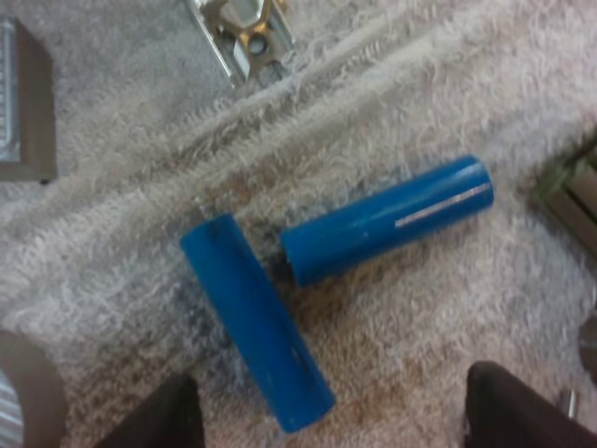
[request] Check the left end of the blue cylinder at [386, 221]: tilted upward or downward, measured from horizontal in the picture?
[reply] Downward.
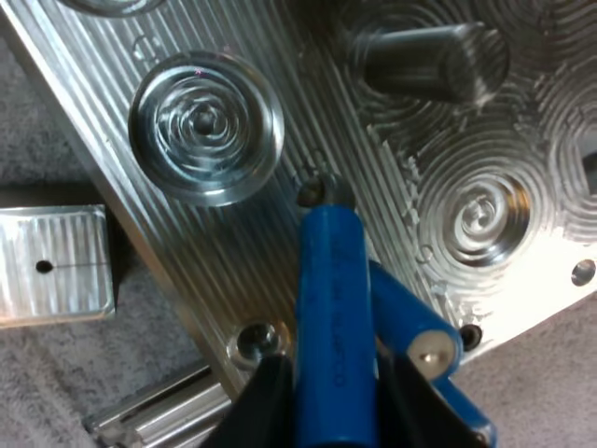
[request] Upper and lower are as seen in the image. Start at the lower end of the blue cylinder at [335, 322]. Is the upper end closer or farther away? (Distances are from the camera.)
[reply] Farther away.
